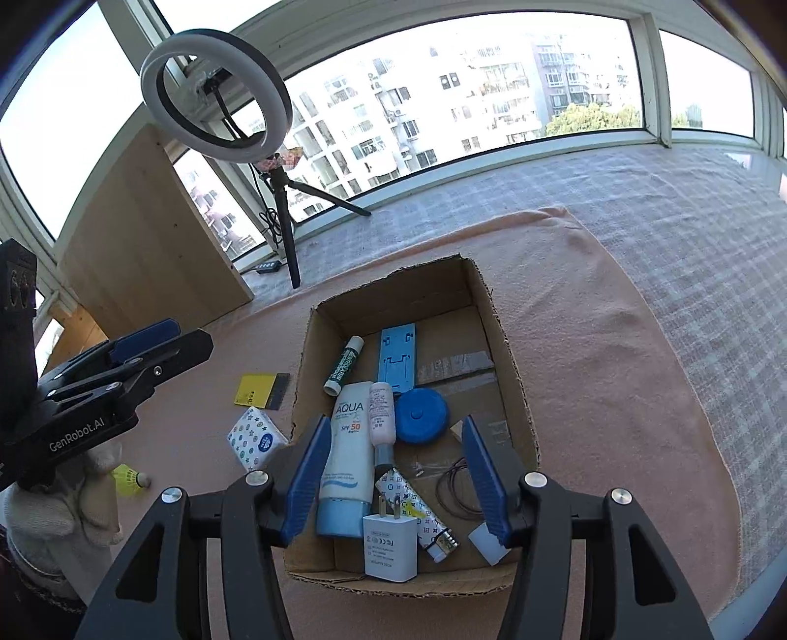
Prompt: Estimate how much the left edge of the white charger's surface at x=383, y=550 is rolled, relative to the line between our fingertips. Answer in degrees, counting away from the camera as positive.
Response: 36

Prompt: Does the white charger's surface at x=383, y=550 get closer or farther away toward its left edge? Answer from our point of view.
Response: farther away

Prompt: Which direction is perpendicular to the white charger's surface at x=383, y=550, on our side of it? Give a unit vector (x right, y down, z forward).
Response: [-0.59, -0.37, -0.71]

